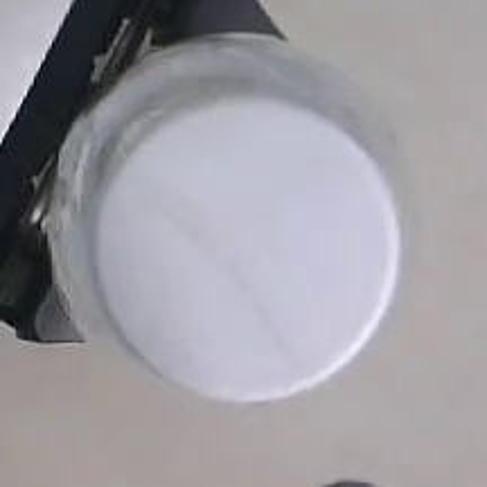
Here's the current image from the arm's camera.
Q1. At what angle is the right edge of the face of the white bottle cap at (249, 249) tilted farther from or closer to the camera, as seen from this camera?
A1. farther by 3°

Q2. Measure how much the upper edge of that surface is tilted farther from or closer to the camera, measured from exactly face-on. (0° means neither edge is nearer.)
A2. farther by 1°

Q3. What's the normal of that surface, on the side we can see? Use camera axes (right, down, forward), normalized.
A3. (0.05, -0.03, -1.00)

